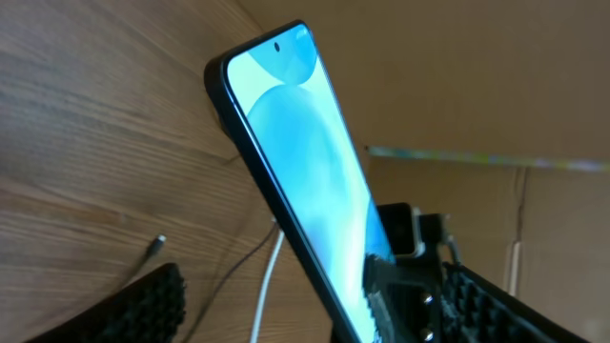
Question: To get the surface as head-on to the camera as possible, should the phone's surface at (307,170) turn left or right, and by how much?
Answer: Turn it 59 deg left

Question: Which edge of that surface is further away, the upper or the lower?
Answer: Upper

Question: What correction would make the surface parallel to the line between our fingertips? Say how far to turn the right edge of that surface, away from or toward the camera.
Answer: Turn it 58 deg toward the camera

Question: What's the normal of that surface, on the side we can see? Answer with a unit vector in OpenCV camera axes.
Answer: x=0.84, y=-0.14, z=-0.52

